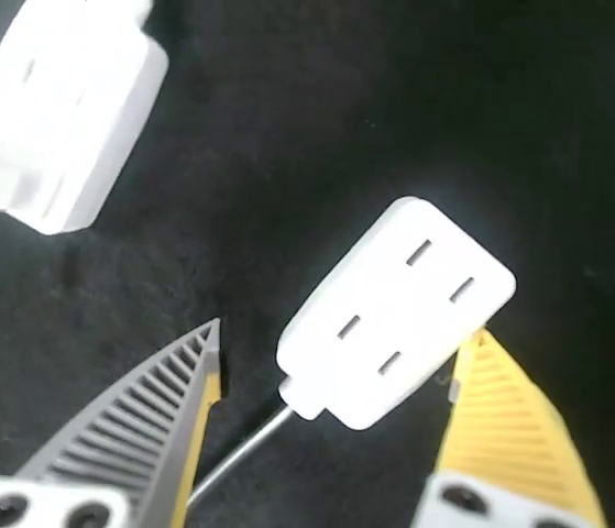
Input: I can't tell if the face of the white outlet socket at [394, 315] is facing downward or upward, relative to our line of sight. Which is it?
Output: down
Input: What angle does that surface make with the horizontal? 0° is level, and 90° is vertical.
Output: 3 deg
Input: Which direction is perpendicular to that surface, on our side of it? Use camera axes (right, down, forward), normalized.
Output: (0.02, 0.12, -0.99)
